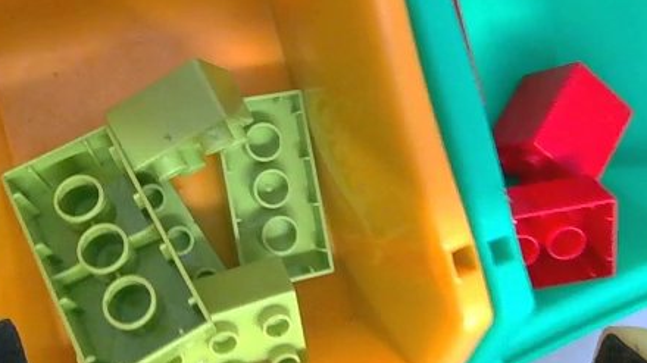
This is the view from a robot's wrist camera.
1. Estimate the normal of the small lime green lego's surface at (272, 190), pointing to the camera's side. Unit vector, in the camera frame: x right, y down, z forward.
[0.32, -0.02, -0.95]
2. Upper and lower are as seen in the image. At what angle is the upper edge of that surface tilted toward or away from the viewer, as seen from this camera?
0°.
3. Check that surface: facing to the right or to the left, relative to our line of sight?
Right.
